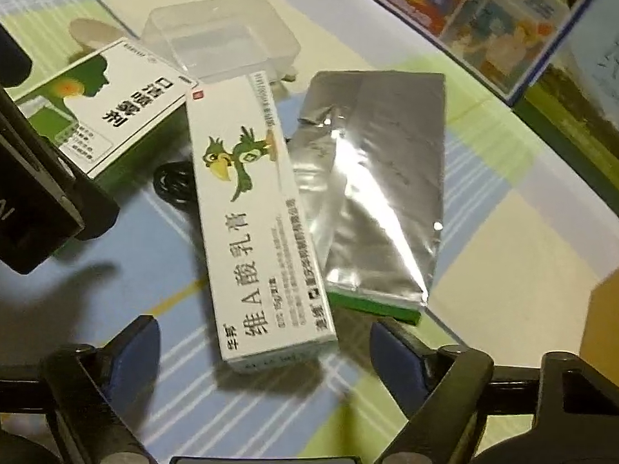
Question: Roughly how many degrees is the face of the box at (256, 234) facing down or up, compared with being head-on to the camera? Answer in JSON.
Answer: {"direction": "up", "degrees": 26}

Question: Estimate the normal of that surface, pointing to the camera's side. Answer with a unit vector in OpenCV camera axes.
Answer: (-0.06, -0.44, -0.89)

